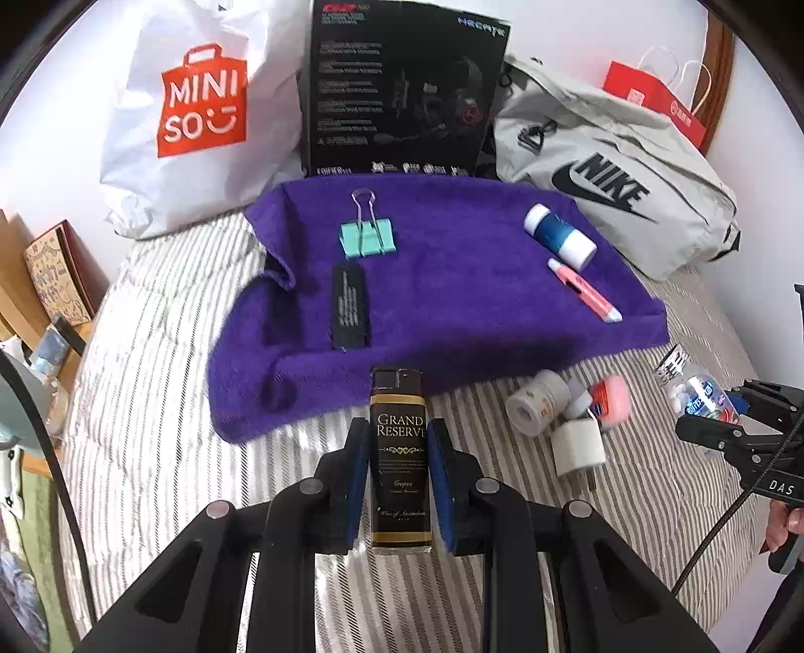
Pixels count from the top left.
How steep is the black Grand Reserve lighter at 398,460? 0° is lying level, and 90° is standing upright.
5 degrees
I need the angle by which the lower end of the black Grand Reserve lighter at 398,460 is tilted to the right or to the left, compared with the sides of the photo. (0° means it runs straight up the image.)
1 degree to the right
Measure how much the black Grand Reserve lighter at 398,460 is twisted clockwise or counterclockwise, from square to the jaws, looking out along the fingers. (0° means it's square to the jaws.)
2 degrees counterclockwise
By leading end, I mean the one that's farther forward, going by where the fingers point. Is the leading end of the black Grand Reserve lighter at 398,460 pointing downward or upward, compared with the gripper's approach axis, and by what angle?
46 degrees upward
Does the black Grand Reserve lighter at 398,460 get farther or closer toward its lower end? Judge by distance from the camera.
closer
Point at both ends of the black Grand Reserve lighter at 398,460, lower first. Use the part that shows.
400,552 and 396,366
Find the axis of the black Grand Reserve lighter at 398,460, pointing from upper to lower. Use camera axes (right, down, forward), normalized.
x=0.03, y=0.84, z=-0.54
